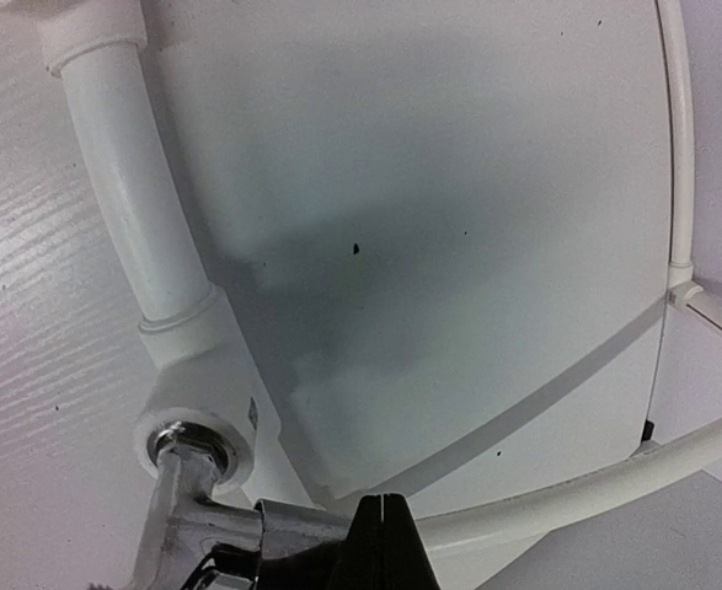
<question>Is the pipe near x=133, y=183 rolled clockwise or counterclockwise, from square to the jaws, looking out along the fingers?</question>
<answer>Counterclockwise</answer>
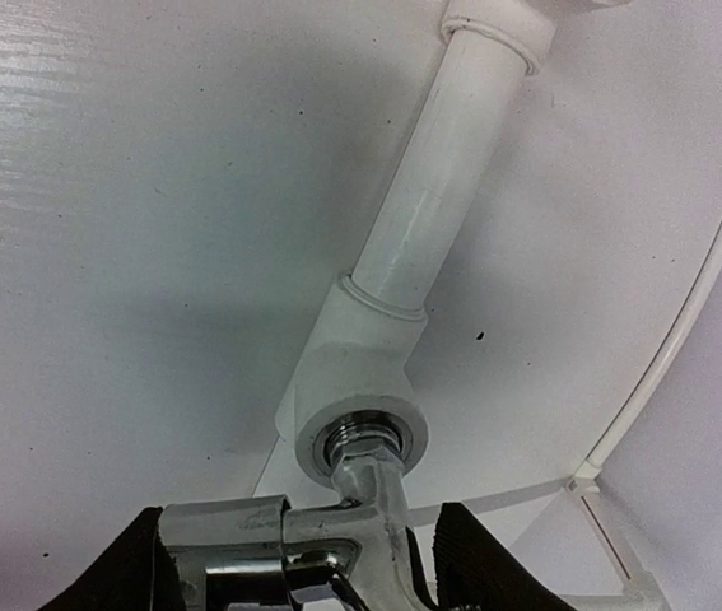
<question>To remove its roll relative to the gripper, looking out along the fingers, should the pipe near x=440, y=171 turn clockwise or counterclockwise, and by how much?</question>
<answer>Turn it counterclockwise by 20°</answer>
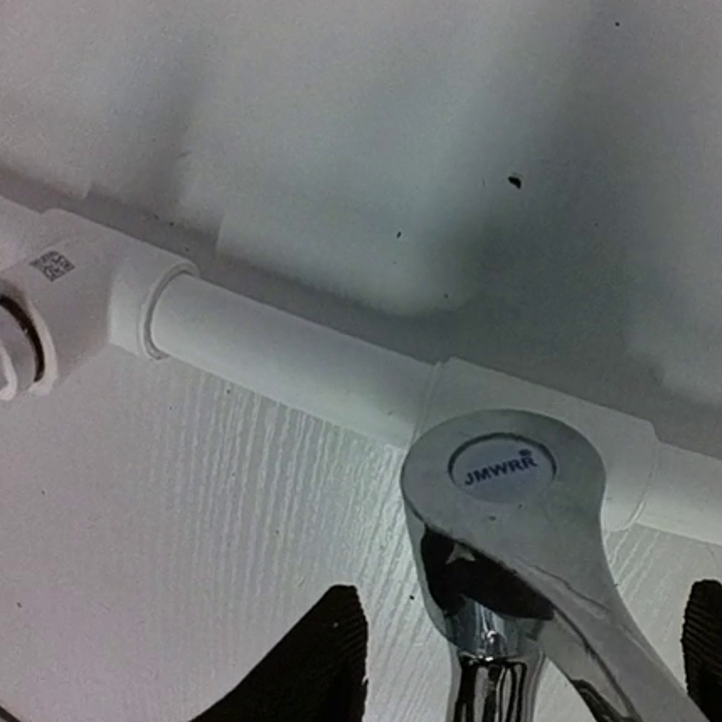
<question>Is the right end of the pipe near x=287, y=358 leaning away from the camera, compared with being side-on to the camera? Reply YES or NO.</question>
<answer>NO</answer>
